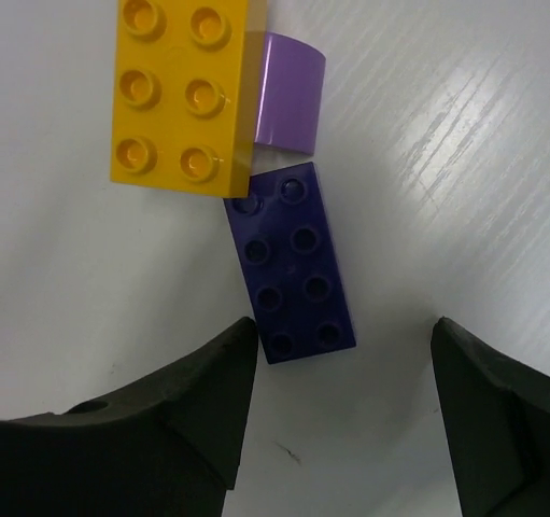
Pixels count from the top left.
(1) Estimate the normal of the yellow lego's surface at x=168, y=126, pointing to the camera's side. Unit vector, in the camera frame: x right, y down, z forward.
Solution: [-0.19, 0.16, -0.97]
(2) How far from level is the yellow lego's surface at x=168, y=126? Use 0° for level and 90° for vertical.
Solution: 1°
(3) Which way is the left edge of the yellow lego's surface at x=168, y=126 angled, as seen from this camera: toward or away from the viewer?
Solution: away from the viewer
